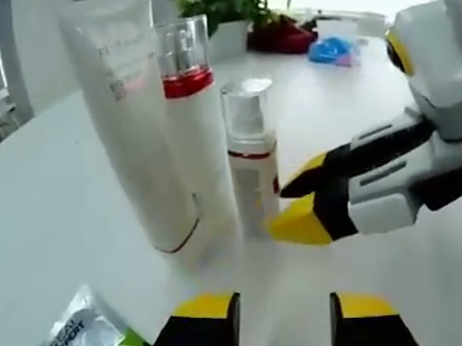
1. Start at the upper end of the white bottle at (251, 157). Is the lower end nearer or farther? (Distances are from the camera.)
farther
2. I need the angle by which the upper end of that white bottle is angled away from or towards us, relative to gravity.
4° away
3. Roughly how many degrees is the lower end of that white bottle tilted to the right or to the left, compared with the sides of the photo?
6° right
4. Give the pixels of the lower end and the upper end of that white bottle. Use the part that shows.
(260, 236) and (244, 78)
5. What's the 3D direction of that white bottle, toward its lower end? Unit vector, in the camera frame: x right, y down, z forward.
(0.13, 0.85, 0.51)
